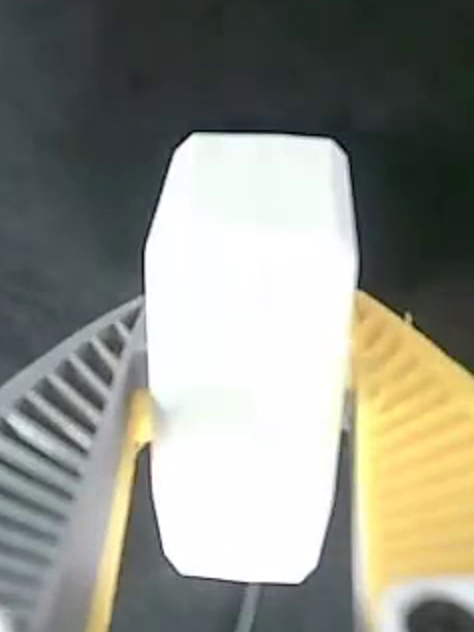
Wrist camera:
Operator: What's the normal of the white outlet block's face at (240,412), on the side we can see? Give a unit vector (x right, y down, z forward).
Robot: (-0.06, 0.64, -0.77)
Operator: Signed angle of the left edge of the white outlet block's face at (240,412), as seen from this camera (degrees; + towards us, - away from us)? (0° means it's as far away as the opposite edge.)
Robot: -5
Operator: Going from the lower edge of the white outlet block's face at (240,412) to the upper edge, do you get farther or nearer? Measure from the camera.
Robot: Nearer.
